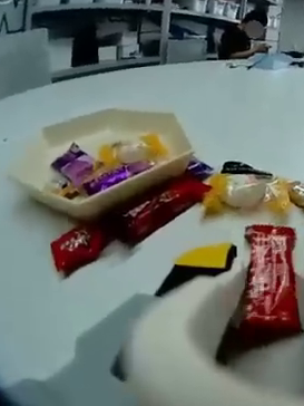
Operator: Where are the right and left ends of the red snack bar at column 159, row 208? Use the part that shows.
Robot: column 203, row 178 and column 116, row 237
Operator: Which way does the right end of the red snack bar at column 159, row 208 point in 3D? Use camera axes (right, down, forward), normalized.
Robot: x=0.77, y=-0.48, z=0.42
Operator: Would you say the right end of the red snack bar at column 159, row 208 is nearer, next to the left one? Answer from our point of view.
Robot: No.
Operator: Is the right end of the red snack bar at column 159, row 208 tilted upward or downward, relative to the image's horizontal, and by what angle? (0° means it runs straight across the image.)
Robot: Up by 34 deg.
